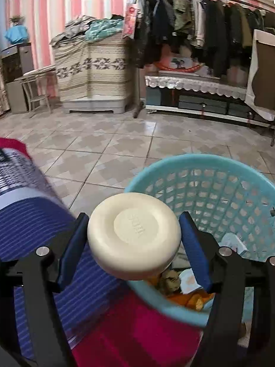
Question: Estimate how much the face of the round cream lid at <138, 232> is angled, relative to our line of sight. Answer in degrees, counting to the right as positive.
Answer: 6

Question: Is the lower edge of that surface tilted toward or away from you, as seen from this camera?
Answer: toward me

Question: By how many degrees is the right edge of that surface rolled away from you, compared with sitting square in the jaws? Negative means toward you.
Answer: 3

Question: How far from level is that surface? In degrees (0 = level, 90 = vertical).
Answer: 5°

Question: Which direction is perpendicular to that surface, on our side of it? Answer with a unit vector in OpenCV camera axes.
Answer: (0.08, -0.71, -0.70)

